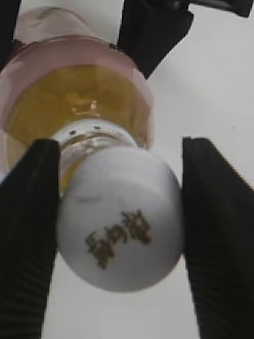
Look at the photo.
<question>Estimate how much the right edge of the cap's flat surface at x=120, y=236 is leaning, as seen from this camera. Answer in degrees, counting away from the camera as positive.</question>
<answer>-5</answer>
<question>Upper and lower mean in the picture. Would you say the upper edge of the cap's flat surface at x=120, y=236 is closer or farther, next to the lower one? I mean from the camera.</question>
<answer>closer</answer>
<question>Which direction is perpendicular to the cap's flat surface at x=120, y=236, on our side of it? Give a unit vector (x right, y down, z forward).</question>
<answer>x=-0.07, y=0.30, z=-0.95</answer>
